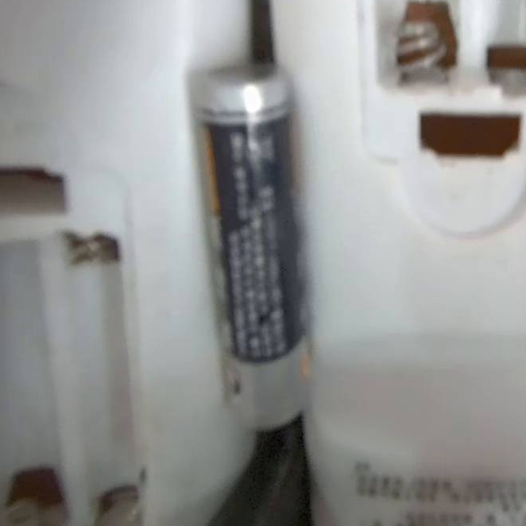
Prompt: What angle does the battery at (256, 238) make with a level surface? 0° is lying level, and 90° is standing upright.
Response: 1°

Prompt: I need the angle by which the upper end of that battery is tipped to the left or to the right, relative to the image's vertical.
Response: to the left by 5°

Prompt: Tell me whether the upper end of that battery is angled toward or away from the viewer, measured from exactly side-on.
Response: toward the viewer

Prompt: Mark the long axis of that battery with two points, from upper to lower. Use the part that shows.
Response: (241, 66) and (273, 428)

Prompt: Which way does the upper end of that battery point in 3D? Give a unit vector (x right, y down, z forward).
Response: [-0.11, -0.87, -0.48]

